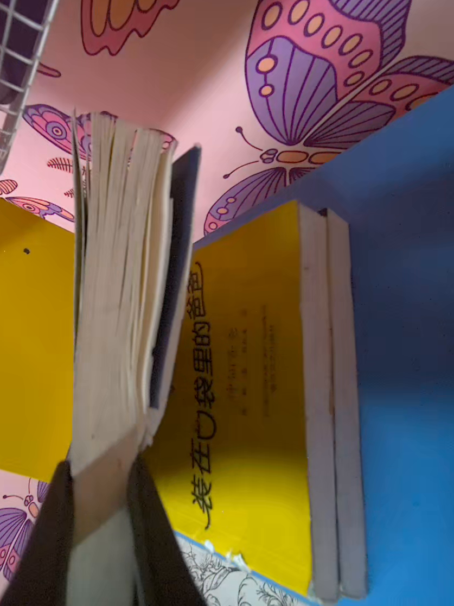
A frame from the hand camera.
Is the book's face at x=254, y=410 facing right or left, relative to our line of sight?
Left.
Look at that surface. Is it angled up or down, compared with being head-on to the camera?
Up.
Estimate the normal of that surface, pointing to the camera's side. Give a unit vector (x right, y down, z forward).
(-0.73, -0.24, -0.64)
